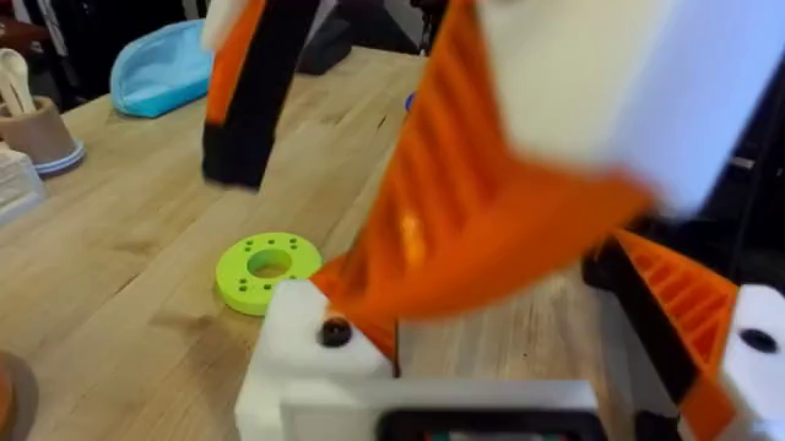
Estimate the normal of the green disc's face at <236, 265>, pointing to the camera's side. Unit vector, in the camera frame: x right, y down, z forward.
(0.05, -0.78, -0.62)
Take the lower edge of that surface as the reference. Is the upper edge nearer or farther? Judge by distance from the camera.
Farther
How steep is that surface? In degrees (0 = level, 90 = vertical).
1°
